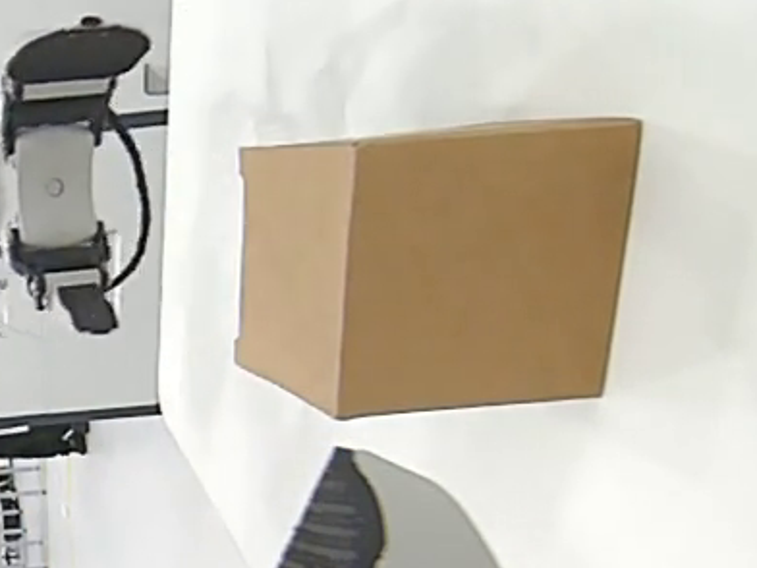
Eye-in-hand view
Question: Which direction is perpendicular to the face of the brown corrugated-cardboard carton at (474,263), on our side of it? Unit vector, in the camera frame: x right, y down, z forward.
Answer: x=0.36, y=0.15, z=-0.92

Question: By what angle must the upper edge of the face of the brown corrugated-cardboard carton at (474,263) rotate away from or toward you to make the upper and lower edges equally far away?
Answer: turn it 9 deg away from me

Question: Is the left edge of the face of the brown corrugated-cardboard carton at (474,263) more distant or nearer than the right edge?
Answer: nearer

